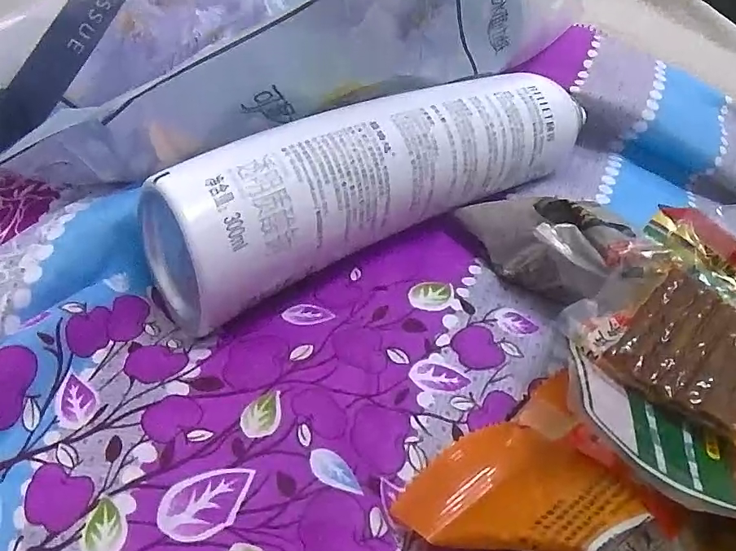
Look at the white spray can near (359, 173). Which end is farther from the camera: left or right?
Right
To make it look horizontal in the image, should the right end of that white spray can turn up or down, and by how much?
Turn it down by 21°
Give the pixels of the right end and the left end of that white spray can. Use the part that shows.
(581, 108) and (152, 276)
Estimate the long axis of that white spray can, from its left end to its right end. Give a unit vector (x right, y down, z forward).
[0.75, -0.38, 0.53]
